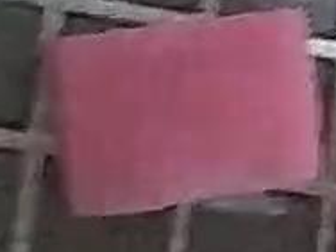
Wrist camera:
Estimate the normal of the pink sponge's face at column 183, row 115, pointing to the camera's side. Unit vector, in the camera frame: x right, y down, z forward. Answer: (0.21, 0.02, -0.98)
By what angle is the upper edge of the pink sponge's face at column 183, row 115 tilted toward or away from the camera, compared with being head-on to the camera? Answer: 1° toward
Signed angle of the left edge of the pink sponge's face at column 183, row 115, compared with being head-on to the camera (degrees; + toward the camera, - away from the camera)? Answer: 13
